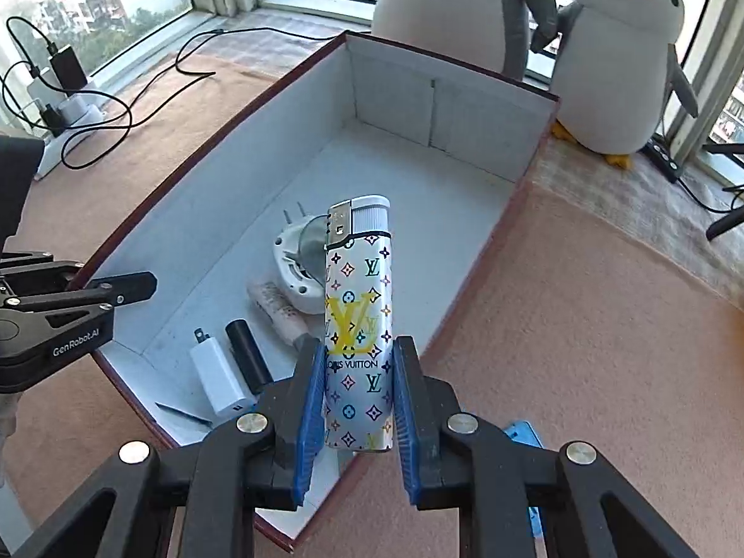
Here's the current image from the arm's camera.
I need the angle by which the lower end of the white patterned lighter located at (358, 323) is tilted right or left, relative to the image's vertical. 0 degrees.
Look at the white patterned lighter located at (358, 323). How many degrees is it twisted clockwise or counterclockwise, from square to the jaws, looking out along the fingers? 0 degrees.
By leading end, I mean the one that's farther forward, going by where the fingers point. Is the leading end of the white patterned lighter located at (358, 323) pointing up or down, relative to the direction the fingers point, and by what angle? 58 degrees up.
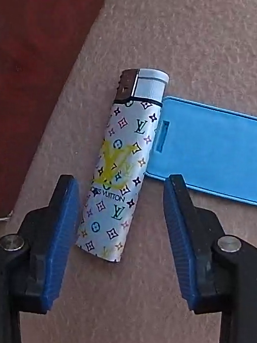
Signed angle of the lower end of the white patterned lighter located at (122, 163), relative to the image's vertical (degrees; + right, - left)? -14
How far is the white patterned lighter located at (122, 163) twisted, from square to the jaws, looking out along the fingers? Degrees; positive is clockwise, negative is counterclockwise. 15
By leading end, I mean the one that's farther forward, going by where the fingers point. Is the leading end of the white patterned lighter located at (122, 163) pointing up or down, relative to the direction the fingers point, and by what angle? 64 degrees up.
